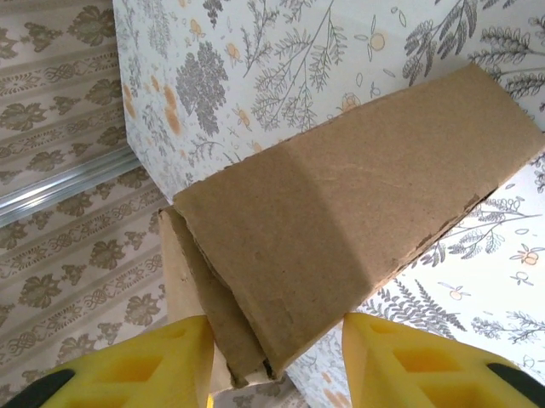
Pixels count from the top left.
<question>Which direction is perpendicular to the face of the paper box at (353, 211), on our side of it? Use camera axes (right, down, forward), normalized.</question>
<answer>x=0.28, y=-0.37, z=-0.88</answer>
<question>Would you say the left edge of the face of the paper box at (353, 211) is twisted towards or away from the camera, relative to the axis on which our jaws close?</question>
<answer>towards the camera</answer>
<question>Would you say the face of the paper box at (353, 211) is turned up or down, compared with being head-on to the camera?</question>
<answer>up</answer>
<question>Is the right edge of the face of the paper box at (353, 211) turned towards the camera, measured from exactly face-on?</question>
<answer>no</answer>
